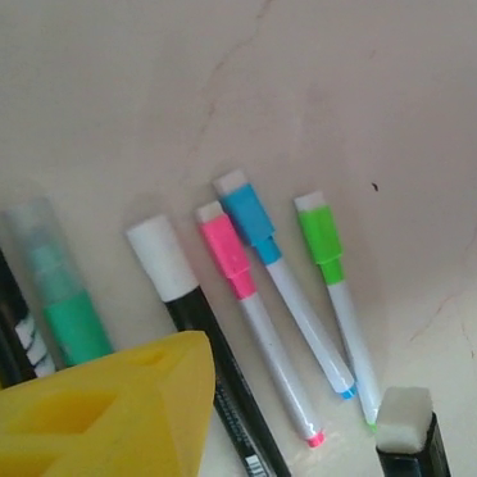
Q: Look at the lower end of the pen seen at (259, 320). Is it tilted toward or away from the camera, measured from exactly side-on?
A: Away from the camera
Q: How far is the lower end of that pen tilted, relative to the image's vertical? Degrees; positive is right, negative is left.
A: 25
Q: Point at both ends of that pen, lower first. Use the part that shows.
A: (317, 445) and (206, 205)
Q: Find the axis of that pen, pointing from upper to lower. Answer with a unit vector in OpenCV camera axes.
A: (0.41, 0.89, 0.19)
